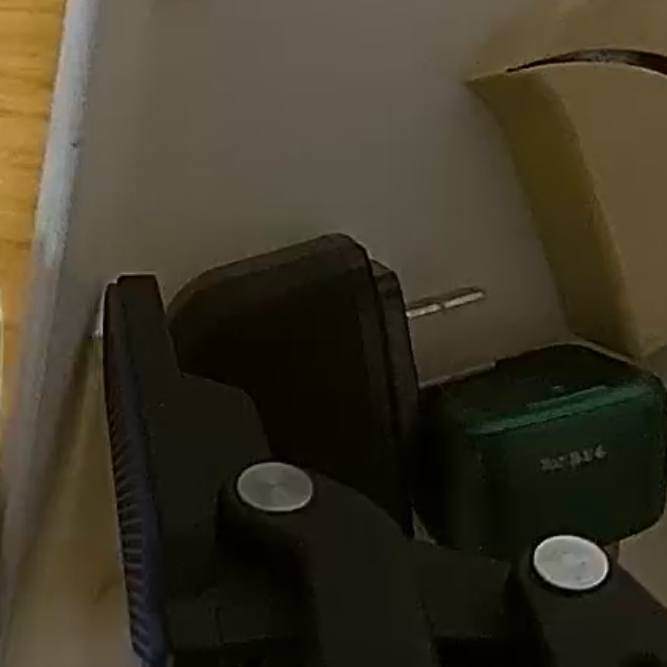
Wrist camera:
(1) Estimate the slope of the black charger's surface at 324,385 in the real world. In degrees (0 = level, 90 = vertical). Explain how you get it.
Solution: Normal (right, down, forward): (0.08, 0.05, -1.00)
Up: (0.18, 0.19, -0.97)
Result: 10°
